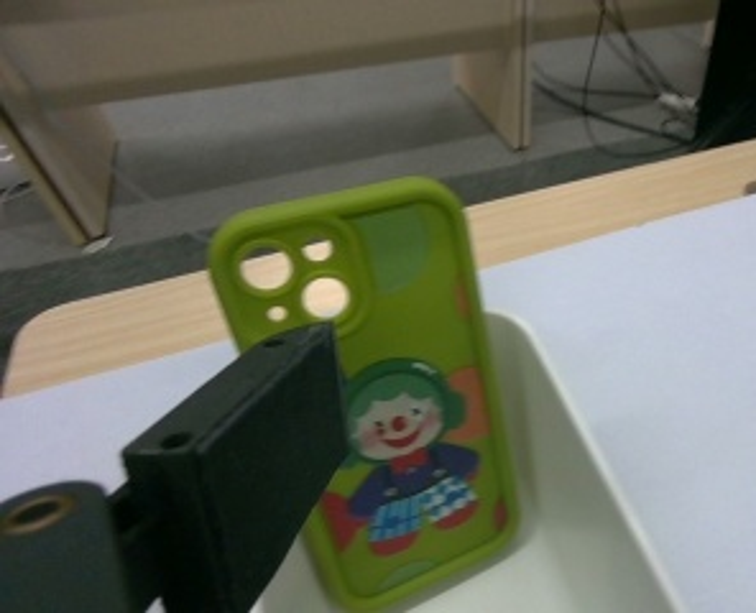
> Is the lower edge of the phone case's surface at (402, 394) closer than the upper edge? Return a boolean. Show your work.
Normal (right, down, forward): x=0.16, y=0.33, z=-0.93
Result: False
